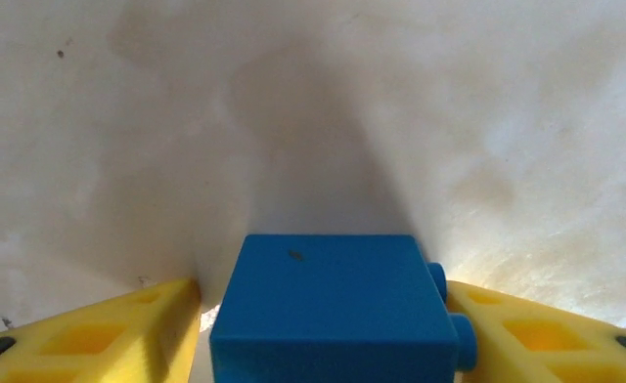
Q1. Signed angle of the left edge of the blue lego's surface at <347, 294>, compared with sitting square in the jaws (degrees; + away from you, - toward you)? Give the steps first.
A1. Normal (right, down, forward): (-0.01, -0.91, -0.41)
Line between the fingertips: (1.00, 0.00, 0.00)
Result: 0

